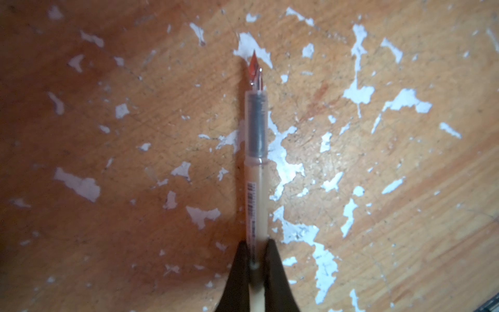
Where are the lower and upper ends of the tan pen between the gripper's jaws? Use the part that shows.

[257, 311] and [255, 51]

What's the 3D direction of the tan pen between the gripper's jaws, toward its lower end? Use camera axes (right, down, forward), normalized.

(0.01, 0.98, 0.18)

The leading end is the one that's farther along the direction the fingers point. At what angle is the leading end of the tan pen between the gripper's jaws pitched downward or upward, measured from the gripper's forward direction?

up by 72°

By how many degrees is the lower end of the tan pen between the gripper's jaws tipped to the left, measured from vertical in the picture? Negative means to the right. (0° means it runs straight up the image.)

0

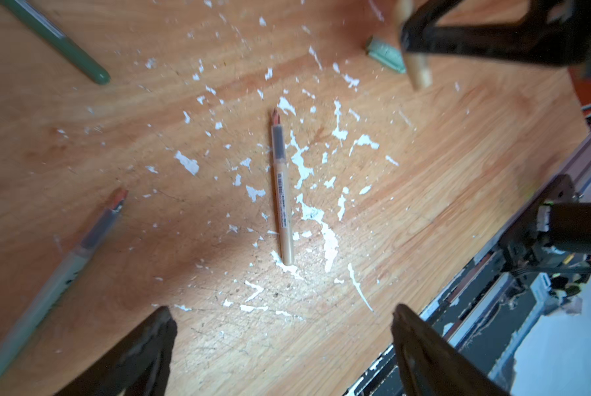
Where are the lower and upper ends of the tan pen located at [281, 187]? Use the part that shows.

[288, 265] and [275, 109]

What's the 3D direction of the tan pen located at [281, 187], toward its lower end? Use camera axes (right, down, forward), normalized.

(0.09, 1.00, -0.02)

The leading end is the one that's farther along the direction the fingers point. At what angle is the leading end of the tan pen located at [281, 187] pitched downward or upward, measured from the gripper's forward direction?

up by 60°

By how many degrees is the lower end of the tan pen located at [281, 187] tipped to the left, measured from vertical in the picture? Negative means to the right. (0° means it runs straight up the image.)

-5

